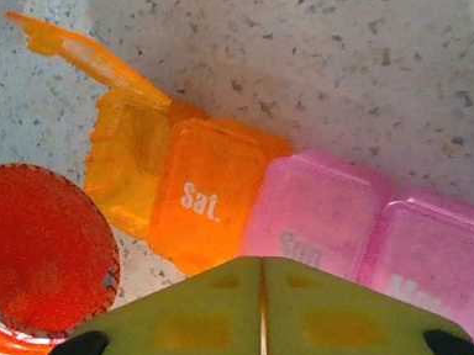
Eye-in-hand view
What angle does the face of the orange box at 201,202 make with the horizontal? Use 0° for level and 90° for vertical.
7°

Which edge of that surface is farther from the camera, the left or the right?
left

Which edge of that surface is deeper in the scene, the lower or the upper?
lower

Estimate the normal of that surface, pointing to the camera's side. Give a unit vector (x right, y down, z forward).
x=-0.38, y=0.09, z=-0.92

